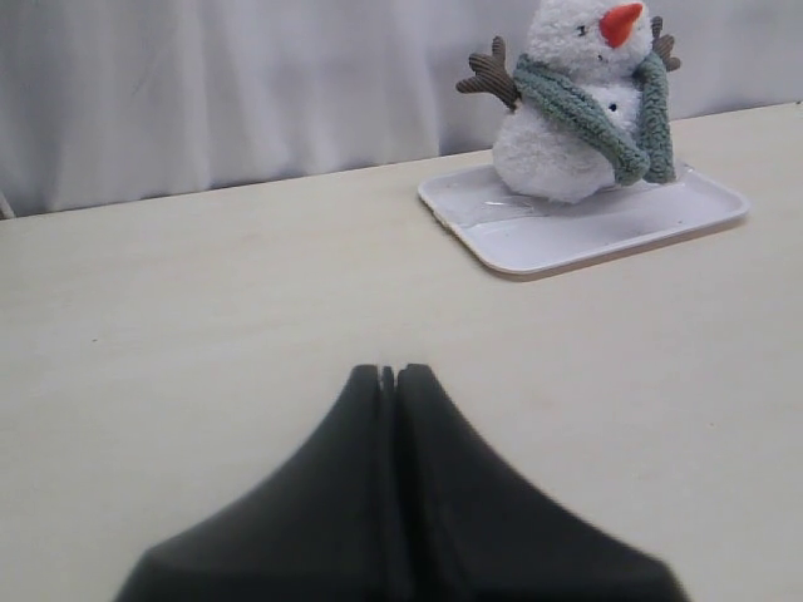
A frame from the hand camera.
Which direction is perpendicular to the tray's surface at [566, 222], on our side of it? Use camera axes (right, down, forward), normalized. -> (-0.05, -0.81, -0.58)
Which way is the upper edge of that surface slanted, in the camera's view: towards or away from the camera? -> away from the camera
